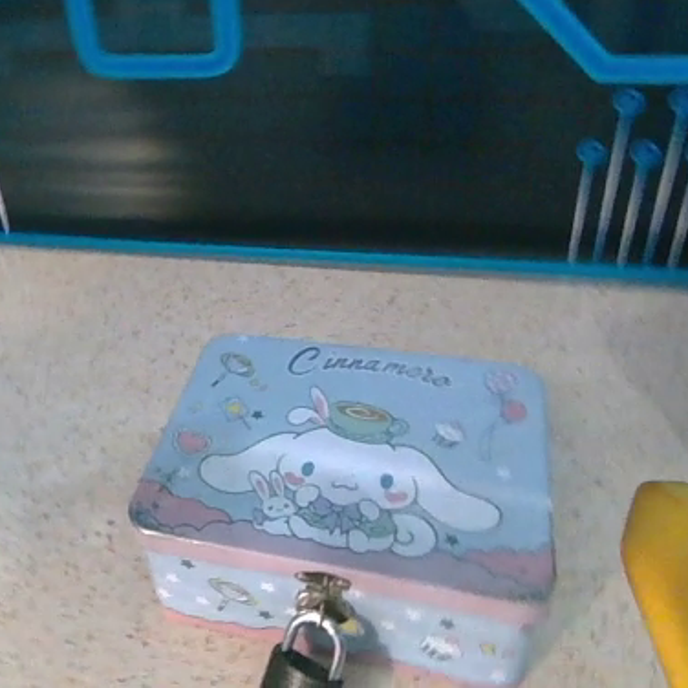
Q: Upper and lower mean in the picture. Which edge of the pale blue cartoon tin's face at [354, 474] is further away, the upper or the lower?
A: upper
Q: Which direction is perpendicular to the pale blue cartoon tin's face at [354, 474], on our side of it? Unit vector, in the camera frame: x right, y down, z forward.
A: (-0.01, -0.74, -0.67)
